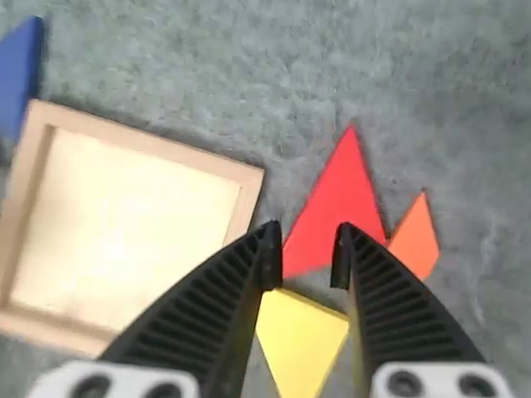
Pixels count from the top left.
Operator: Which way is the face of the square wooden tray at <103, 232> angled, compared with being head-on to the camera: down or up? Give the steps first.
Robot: Normal (right, down, forward): (-0.11, 0.13, -0.99)
Result: down
